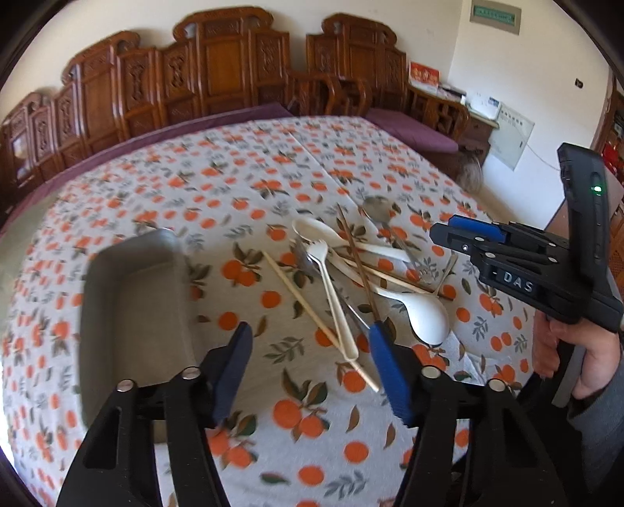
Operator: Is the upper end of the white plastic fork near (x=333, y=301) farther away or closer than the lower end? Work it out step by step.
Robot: Ends: upper (x=314, y=242); lower (x=352, y=361)
Axis, lower to upper (right, down, forward): x=-0.28, y=-0.87, z=0.41
Result: farther away
